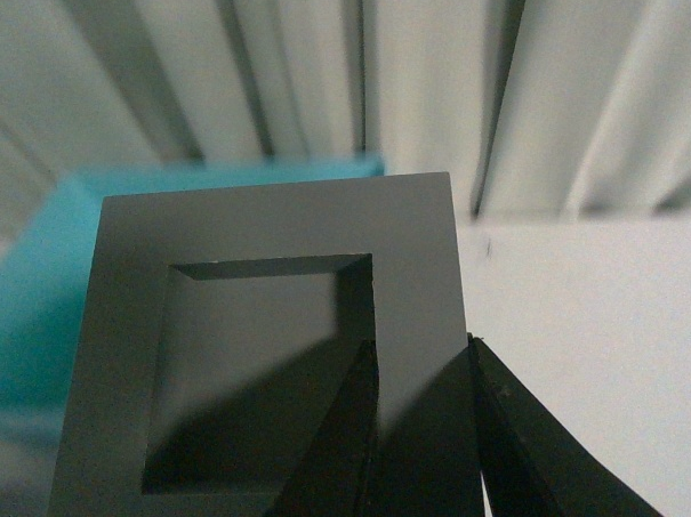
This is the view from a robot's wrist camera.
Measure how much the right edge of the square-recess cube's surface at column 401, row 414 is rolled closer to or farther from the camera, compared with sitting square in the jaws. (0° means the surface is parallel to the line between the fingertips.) 7° closer.
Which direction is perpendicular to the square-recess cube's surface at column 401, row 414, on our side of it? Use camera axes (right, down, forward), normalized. [-0.15, -0.33, -0.93]
